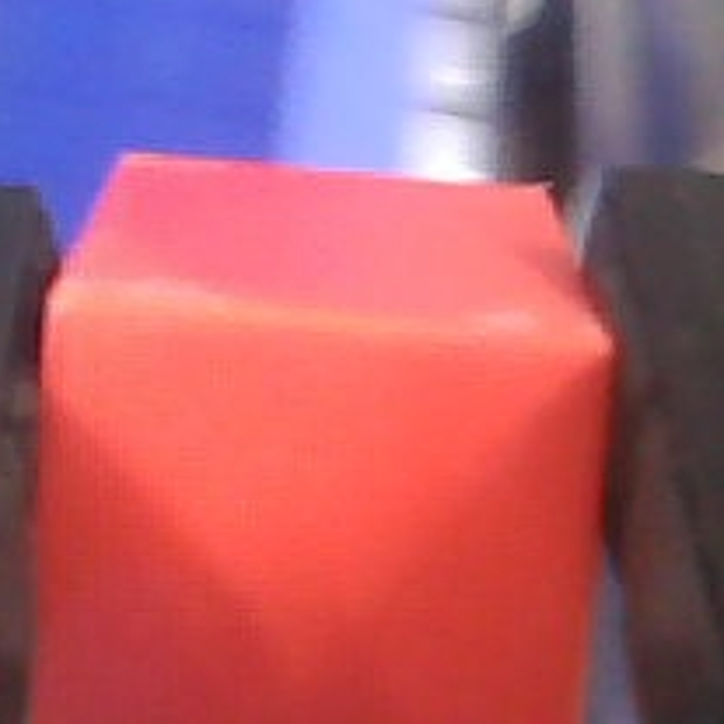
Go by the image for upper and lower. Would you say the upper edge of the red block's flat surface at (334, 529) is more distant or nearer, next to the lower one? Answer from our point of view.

nearer

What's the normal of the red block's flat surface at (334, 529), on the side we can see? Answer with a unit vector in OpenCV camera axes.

(0.00, 0.47, -0.88)

